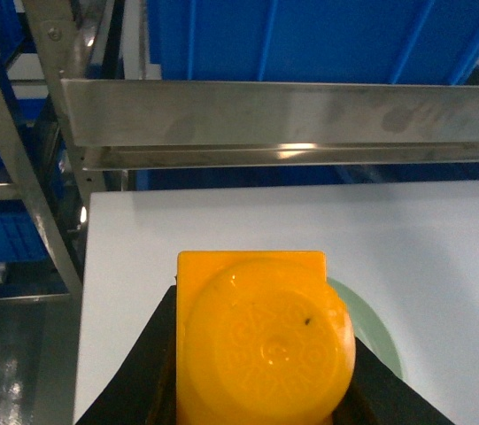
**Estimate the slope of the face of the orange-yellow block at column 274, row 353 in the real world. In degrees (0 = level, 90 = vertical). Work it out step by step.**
Normal (right, down, forward): [0.10, -0.27, -0.96]
Up: [0.17, -0.62, -0.77]
Result: 23 degrees.

